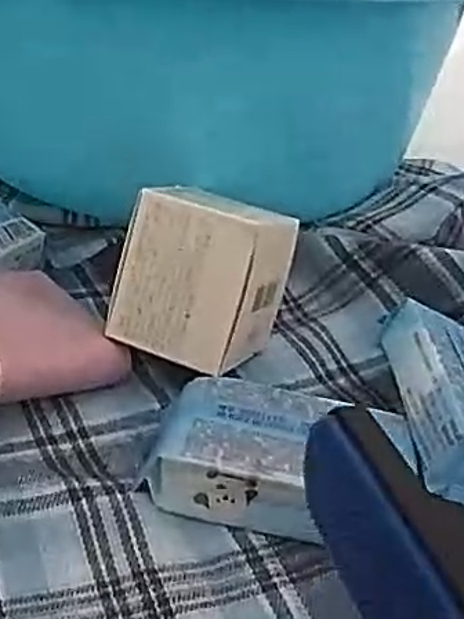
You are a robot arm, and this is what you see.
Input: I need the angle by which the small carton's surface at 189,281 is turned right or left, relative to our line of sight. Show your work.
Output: Normal (right, down, forward): (-0.27, 0.15, -0.95)
Result: left by 19°
